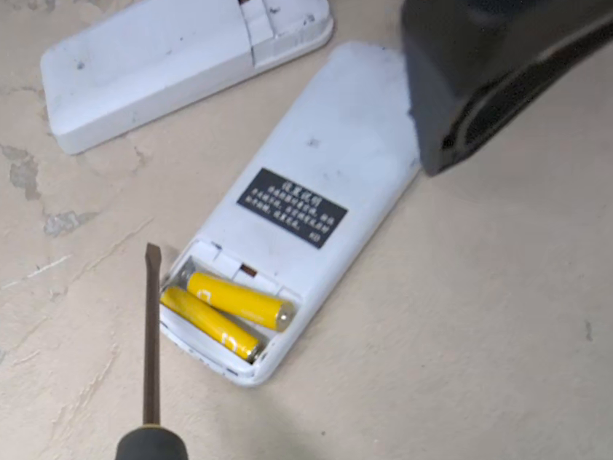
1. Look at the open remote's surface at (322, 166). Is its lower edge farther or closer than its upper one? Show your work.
Normal (right, down, forward): (0.08, -0.59, -0.81)
Result: Closer.
